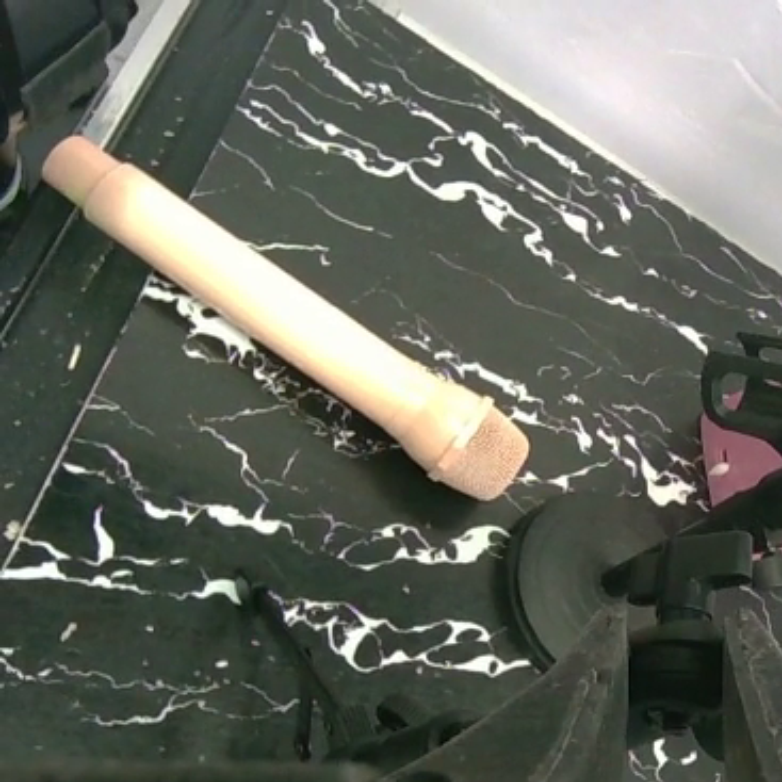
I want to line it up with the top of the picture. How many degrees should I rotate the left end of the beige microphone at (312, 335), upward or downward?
Turn it downward by 35 deg.
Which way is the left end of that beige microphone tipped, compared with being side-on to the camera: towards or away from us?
Away from us.
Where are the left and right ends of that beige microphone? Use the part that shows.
(51, 153) and (514, 477)
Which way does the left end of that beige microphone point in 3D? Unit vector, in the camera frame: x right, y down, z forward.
x=-0.81, y=-0.58, z=0.09
